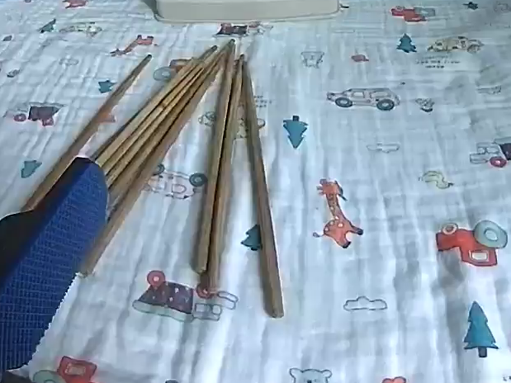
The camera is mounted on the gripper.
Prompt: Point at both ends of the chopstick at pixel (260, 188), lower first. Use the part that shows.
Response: (278, 318) and (244, 57)

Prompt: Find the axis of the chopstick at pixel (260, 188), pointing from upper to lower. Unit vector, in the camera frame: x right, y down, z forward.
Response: [0.08, 0.75, -0.66]

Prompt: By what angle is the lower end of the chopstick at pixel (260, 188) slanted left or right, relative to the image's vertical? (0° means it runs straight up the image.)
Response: 7 deg right

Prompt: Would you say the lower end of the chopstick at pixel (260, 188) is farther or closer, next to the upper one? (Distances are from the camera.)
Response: closer

